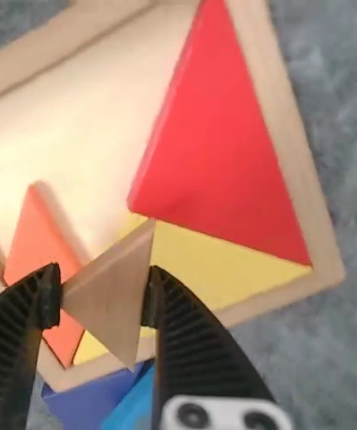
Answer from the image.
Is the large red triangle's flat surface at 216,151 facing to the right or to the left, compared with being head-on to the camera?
right
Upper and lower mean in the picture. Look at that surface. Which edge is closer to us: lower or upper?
upper
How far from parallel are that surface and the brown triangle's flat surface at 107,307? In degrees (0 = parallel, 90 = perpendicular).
22 degrees
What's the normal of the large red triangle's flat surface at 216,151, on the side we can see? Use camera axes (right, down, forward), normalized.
x=0.17, y=0.36, z=-0.92
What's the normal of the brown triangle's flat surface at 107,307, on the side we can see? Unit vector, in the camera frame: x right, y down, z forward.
x=-0.13, y=0.15, z=-0.98
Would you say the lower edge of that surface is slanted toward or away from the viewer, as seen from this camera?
away
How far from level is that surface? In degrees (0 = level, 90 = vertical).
25 degrees
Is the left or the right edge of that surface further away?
left
